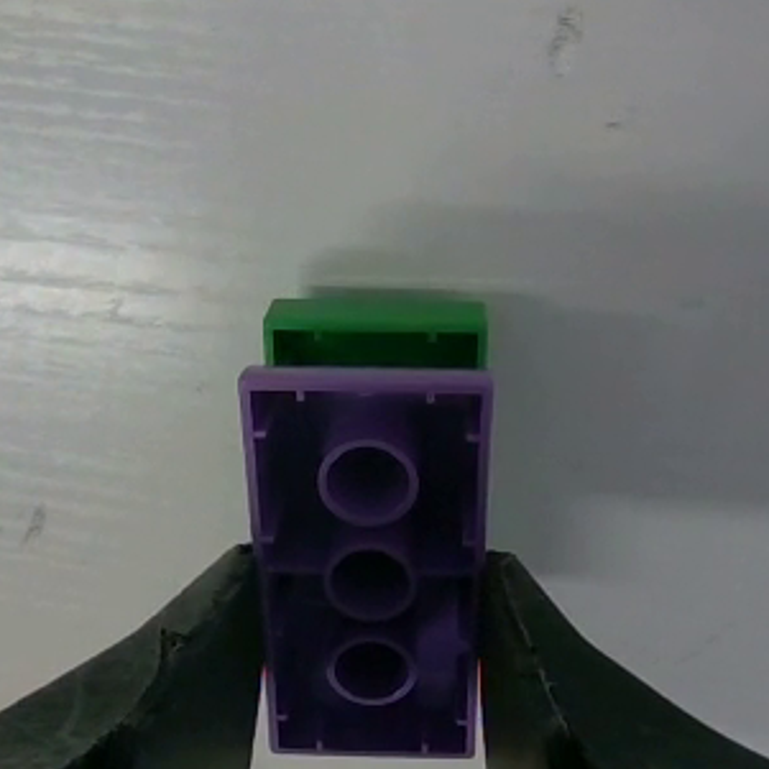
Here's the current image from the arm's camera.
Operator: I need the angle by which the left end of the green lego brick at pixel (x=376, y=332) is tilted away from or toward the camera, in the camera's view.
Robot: away by 2°
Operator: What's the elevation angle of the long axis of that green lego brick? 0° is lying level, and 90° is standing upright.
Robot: 3°
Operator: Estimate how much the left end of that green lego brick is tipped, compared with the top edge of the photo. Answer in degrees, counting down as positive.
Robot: 0
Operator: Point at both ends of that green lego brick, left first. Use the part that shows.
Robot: (x=264, y=331) and (x=487, y=332)
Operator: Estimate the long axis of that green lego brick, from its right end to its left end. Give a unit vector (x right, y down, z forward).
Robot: x=-1.00, y=0.00, z=0.03
